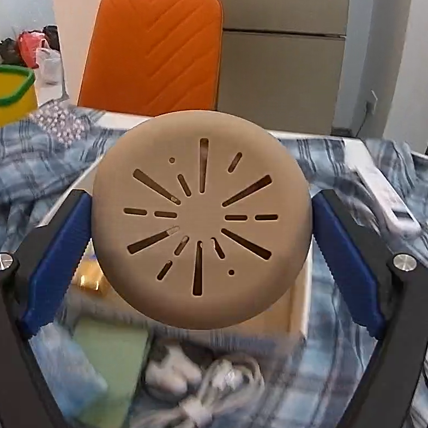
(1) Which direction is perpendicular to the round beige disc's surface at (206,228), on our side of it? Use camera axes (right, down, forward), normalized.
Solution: x=0.01, y=-0.14, z=-0.99
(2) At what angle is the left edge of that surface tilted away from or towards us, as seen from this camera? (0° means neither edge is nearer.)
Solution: Away from us by 1 degree
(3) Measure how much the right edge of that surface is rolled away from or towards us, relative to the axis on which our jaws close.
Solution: Towards us by 2 degrees
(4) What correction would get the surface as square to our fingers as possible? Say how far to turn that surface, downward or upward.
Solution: Turn it downward by 42 degrees
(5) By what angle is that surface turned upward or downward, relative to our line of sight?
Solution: Upward by 6 degrees
